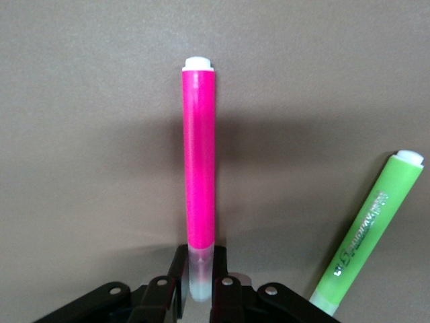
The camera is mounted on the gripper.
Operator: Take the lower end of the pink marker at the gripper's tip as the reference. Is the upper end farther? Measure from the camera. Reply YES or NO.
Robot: NO
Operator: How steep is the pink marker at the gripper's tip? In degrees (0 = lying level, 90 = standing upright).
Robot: 0°
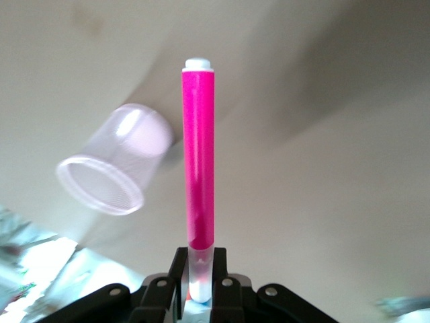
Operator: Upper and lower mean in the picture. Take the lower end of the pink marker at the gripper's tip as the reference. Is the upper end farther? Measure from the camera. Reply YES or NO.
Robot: NO
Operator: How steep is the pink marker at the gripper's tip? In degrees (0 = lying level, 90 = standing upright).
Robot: 21°
